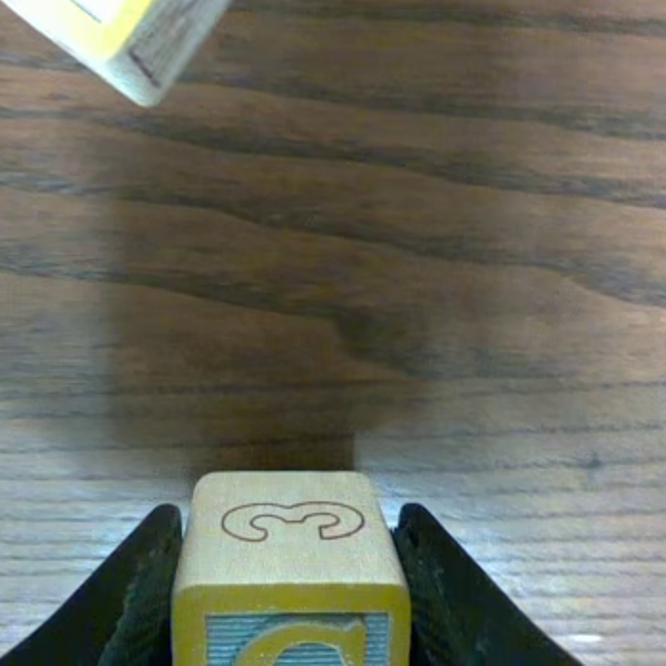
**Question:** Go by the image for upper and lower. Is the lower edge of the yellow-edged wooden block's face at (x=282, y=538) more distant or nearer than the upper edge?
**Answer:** nearer

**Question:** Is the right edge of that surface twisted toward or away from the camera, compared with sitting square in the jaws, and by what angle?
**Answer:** 0°

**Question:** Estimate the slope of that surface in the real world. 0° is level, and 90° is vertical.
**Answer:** 86°

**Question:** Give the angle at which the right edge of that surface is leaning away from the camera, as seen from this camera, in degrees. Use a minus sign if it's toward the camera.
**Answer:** 1

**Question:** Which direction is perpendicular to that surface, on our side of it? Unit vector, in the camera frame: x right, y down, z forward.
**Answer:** [0.03, -0.97, -0.22]

